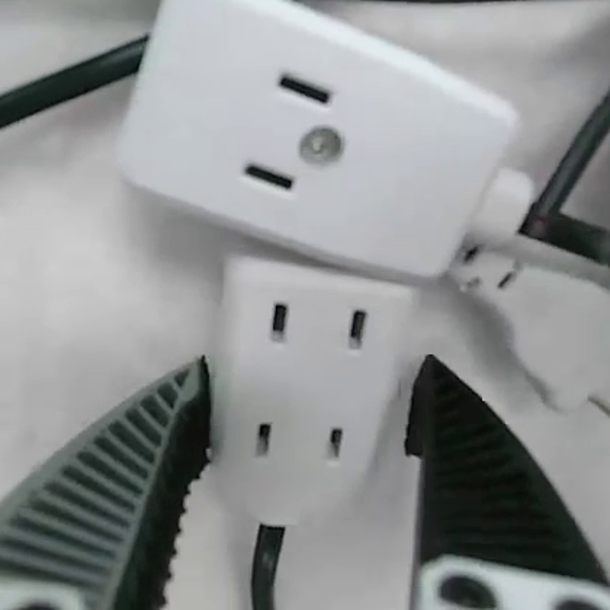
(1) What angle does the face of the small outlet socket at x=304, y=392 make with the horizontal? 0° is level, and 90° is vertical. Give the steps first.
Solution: Normal (right, down, forward): (0.07, 0.43, -0.90)
Up: (0.05, 0.42, -0.91)
Result: 1 degree
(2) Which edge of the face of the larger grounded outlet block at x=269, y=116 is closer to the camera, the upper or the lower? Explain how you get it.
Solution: Normal (right, down, forward): (0.12, 0.44, -0.89)
Result: Upper
